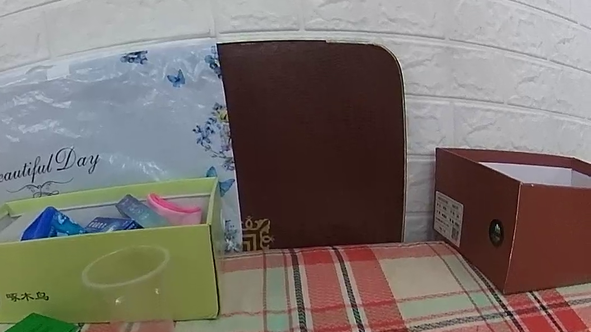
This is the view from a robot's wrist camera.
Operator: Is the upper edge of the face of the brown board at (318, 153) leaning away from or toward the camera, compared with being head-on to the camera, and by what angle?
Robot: toward by 7 degrees
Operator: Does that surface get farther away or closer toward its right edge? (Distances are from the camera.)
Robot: farther away
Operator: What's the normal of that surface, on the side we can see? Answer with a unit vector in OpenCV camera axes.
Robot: (0.15, 0.16, -0.98)
